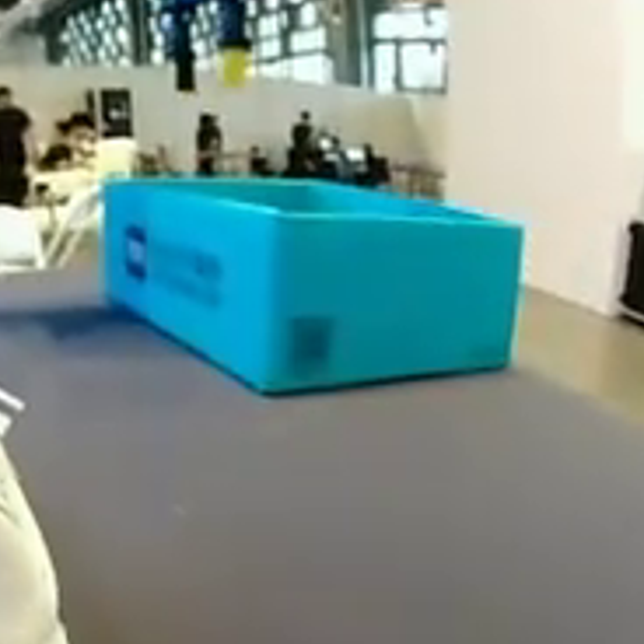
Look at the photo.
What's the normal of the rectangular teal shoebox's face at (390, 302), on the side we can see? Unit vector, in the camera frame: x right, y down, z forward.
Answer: [0.58, 0.25, -0.77]
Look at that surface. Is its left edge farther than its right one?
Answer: no
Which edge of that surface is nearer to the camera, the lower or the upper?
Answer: upper
